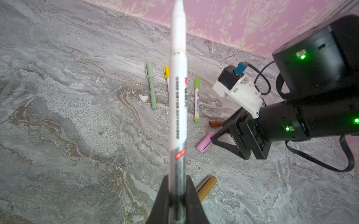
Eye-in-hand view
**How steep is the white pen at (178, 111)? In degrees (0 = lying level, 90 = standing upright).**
36°.

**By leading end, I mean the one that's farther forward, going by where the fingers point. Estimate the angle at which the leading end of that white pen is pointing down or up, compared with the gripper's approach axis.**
Up by 69°.

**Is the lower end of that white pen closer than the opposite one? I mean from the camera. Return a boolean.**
False

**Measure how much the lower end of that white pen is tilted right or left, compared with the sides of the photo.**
Left by 1°.

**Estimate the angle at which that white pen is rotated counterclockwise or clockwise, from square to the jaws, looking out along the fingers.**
Clockwise by 1°.

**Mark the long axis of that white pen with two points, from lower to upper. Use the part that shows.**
(176, 223) and (180, 0)

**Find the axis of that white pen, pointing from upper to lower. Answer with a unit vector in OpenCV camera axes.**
(-0.02, 0.99, 0.11)

